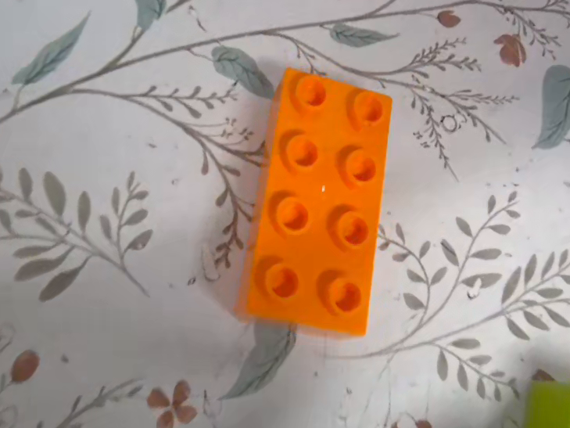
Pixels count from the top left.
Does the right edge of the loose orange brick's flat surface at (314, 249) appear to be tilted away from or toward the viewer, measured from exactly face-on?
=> Away from the viewer
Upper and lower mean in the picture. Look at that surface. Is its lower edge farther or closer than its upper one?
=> Closer
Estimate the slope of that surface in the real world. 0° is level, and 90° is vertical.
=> 2 deg
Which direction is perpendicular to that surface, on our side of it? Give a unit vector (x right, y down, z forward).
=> [0.20, -0.23, -0.95]
